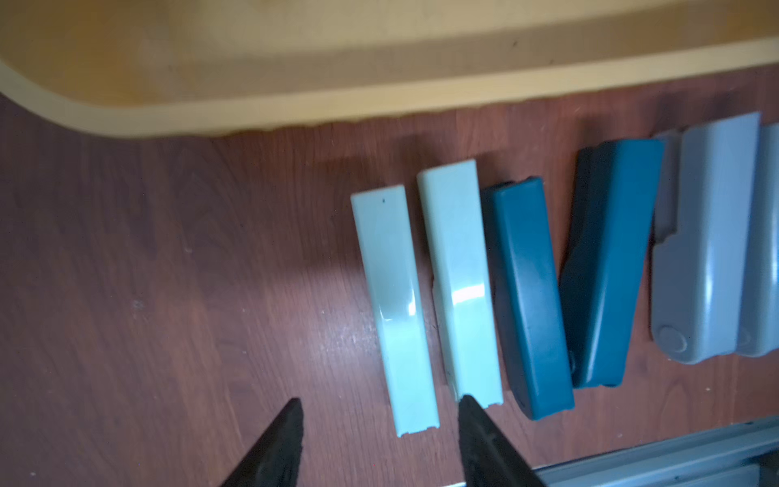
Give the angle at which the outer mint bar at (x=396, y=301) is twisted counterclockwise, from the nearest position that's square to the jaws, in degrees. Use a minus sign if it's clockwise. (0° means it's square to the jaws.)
11
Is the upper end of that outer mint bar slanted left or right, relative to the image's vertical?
Left
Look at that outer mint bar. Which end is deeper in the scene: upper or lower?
Lower
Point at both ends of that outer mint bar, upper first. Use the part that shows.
(x=375, y=189) and (x=420, y=432)
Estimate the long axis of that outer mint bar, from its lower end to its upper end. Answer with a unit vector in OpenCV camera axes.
x=-0.19, y=-0.96, z=-0.20
